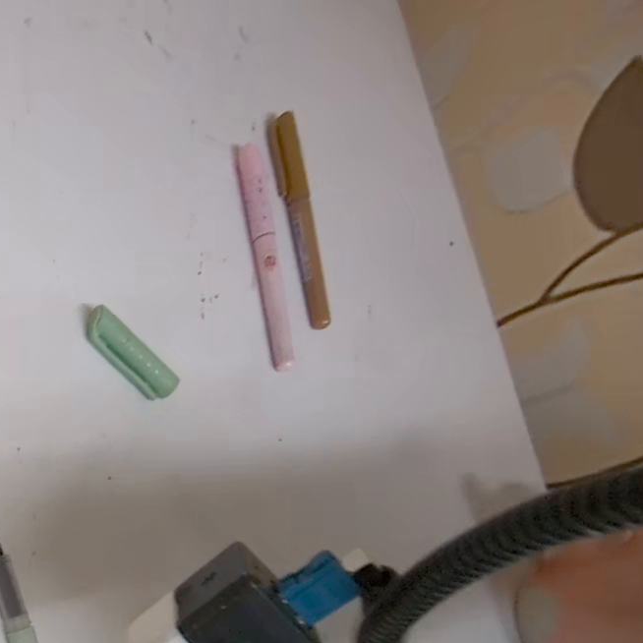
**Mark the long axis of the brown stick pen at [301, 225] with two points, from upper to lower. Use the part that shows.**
[279, 115] and [323, 327]

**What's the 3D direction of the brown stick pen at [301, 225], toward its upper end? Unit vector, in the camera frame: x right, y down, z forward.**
(-0.26, -0.91, 0.32)

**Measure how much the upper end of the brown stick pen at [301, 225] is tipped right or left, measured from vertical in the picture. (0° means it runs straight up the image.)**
12 deg left.

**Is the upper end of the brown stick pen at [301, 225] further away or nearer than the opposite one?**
Further away.

